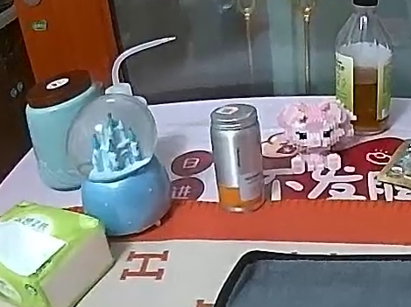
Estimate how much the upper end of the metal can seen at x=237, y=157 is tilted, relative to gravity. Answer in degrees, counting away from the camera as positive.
8

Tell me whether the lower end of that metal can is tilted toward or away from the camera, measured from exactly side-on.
Away from the camera.

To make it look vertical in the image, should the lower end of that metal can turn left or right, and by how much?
Turn it left by 5°.

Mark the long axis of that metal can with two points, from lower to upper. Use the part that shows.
x=243, y=211 and x=233, y=103

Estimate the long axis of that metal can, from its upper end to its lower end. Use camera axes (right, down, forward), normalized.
x=0.13, y=0.93, z=0.35

